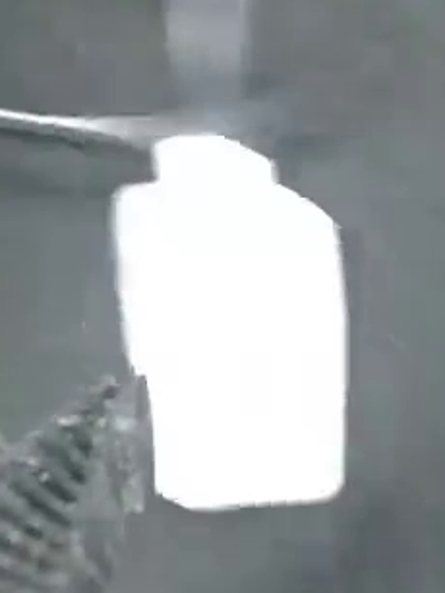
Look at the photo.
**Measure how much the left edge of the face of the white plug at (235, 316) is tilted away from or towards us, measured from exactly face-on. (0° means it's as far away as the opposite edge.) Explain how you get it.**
Normal (right, down, forward): x=0.17, y=0.20, z=-0.96
Result: 11° towards.

